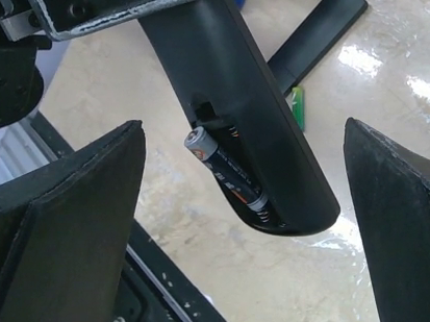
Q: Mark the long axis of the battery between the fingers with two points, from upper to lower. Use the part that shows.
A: (190, 133) and (272, 216)
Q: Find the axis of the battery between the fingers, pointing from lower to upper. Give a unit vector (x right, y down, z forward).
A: [-0.68, -0.67, -0.29]
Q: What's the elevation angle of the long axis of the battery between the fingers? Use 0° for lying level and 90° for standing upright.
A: 43 degrees
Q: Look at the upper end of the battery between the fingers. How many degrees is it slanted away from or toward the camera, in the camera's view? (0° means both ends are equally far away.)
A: 20 degrees toward
